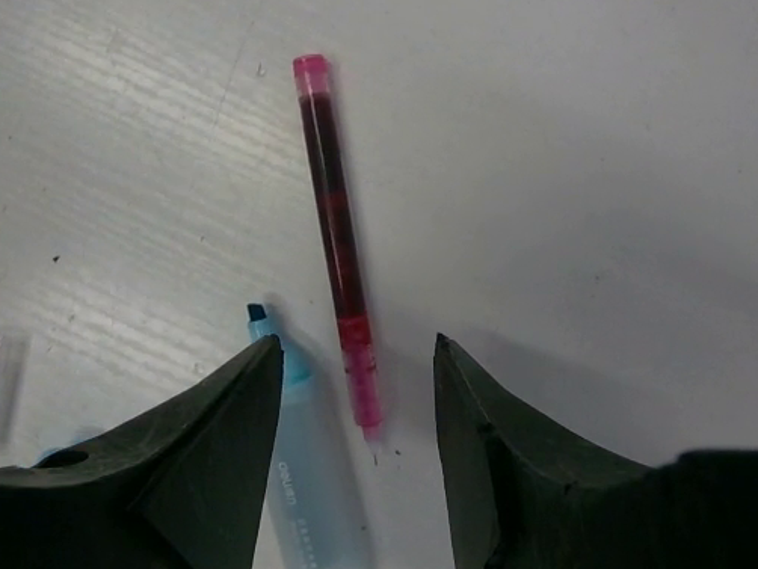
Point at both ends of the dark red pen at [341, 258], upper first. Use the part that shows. [308, 55] and [374, 456]
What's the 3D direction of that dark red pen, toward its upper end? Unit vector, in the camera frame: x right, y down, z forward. (-0.15, -0.98, -0.16)
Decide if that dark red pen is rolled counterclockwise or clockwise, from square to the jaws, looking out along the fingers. CCW
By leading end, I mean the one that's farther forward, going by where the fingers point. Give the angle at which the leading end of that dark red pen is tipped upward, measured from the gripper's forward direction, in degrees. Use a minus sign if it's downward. 49
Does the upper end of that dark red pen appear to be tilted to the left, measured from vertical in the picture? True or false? true
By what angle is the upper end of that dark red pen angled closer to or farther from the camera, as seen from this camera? 7 deg closer
